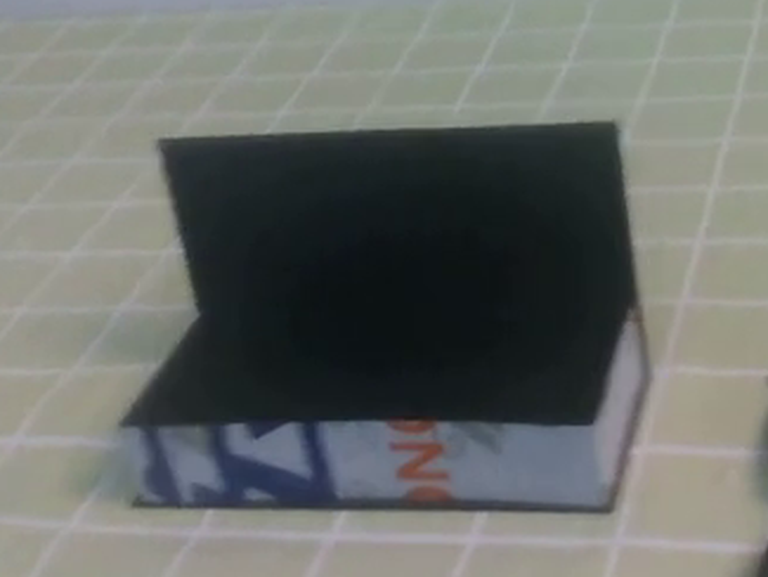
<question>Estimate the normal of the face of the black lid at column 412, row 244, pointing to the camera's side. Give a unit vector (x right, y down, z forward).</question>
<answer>x=-0.30, y=0.42, z=-0.85</answer>
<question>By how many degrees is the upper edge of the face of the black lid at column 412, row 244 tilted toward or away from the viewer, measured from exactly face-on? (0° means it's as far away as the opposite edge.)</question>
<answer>Toward the viewer by 24°</answer>
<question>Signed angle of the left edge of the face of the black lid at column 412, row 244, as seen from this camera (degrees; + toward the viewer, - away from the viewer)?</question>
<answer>-18</answer>
